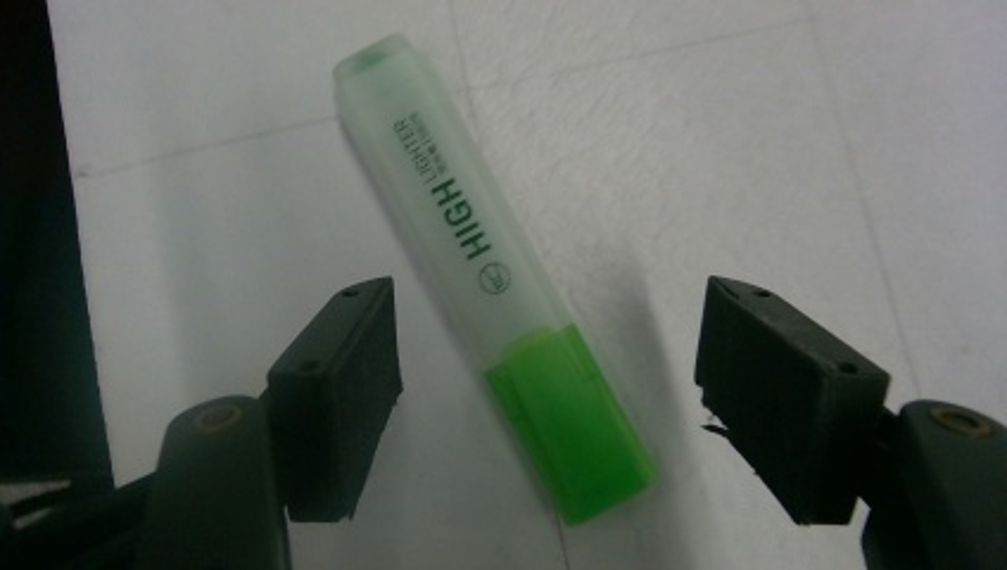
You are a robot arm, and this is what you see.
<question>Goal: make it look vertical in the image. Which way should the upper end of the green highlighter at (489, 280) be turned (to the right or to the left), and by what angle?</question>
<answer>Turn it to the right by 28°.</answer>
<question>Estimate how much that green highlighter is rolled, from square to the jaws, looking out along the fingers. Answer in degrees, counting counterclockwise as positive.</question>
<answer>30</answer>
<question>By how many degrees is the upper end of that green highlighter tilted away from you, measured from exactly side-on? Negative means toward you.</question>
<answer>6</answer>
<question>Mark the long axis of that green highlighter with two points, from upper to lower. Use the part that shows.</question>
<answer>(367, 49) and (610, 507)</answer>
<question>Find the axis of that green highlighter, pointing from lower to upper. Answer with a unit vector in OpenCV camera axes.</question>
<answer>(-0.47, -0.88, 0.07)</answer>
